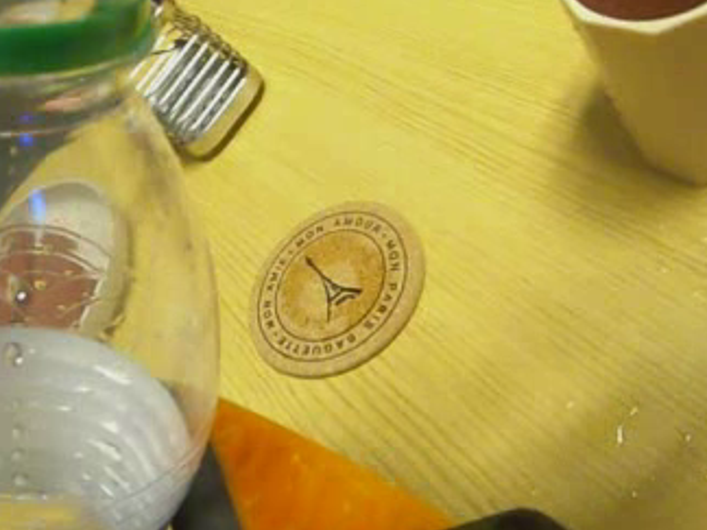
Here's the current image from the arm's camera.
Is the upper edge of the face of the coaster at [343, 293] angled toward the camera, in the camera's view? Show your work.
Normal (right, down, forward): x=-0.51, y=-0.43, z=-0.74
Result: No.
